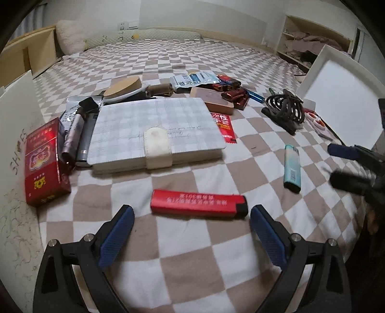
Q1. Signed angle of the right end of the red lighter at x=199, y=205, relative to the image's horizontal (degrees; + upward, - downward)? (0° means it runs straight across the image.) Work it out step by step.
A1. Ends: right x=248, y=207; left x=150, y=200
Result: -5

